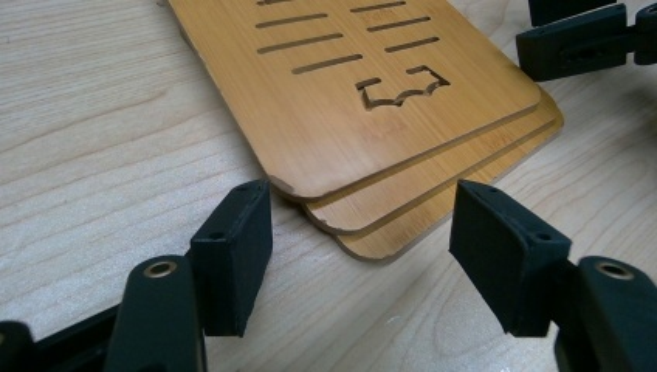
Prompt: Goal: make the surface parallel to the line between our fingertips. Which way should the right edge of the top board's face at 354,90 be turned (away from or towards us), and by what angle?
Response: Turn it towards us by 10 degrees.

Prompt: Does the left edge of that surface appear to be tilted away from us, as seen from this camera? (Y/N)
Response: N

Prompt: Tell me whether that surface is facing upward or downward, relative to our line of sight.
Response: Upward.

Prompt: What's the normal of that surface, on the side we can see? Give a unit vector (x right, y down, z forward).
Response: [0.18, -0.50, -0.85]

